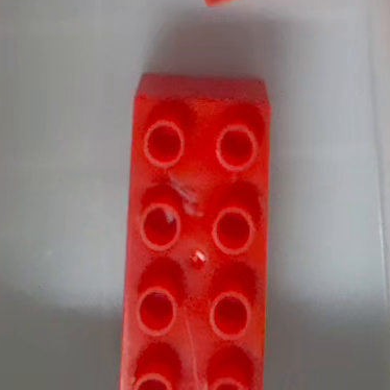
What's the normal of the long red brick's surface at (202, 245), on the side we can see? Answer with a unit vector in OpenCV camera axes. [-0.06, 0.37, -0.93]
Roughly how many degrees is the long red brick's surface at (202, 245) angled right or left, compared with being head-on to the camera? 3° left
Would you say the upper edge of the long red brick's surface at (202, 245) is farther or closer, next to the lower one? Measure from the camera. closer
